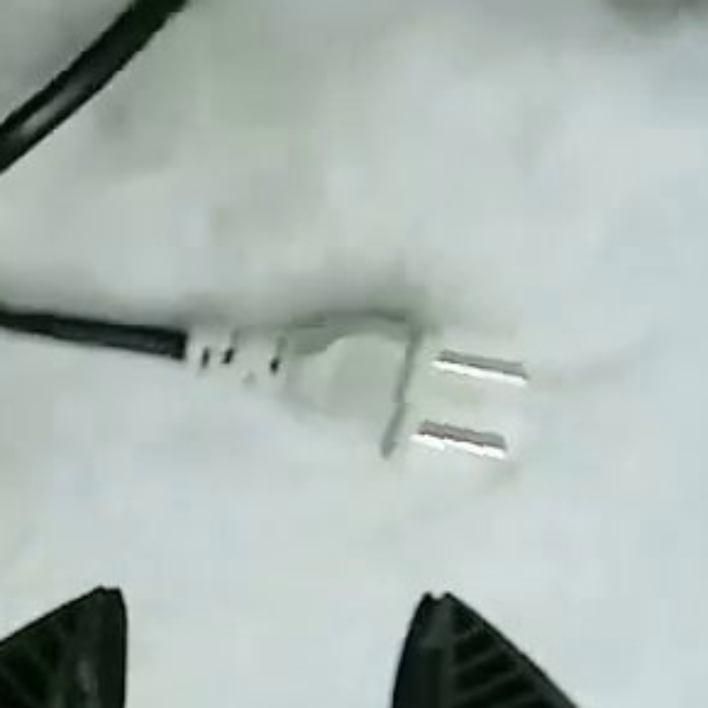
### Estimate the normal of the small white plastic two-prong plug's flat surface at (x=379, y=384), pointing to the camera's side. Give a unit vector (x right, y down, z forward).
[0.12, 0.33, -0.94]

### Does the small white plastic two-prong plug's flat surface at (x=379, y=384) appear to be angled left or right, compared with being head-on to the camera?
right

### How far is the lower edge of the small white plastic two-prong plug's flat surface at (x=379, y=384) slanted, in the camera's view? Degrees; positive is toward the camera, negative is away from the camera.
-21

